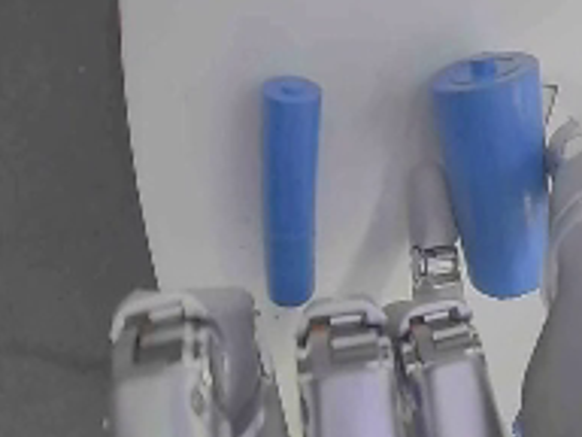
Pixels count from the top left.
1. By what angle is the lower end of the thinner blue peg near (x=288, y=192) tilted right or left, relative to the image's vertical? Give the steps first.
Ends: lower (x=290, y=308); upper (x=293, y=77)
Result: 1° left
